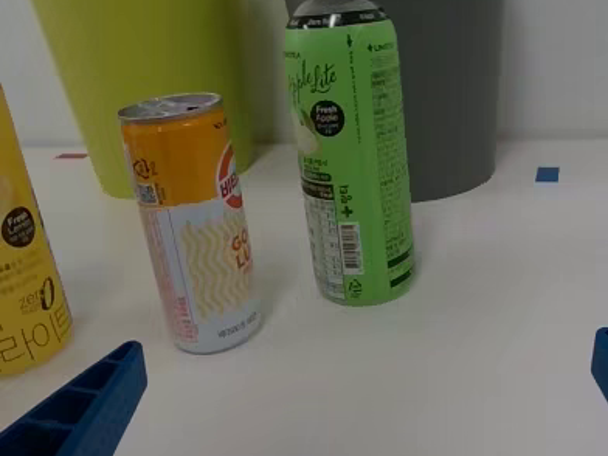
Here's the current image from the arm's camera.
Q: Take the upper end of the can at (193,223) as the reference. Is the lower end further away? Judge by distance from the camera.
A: yes
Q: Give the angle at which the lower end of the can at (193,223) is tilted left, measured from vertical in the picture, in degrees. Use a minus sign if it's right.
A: -11
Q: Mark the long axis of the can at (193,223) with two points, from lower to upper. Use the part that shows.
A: (218,351) and (169,95)
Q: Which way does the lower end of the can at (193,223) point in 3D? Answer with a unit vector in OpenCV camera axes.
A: (0.12, 0.91, 0.39)
